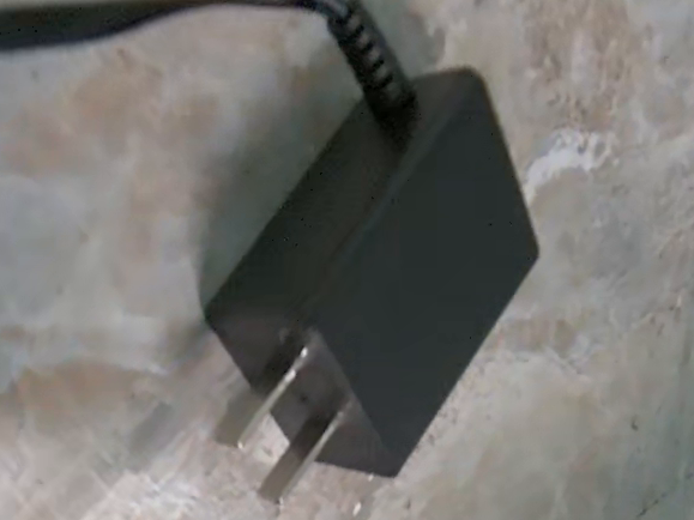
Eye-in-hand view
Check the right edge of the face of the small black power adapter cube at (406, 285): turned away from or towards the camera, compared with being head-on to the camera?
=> away from the camera
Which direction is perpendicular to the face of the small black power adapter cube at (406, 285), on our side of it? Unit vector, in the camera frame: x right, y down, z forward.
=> x=0.71, y=-0.02, z=-0.71
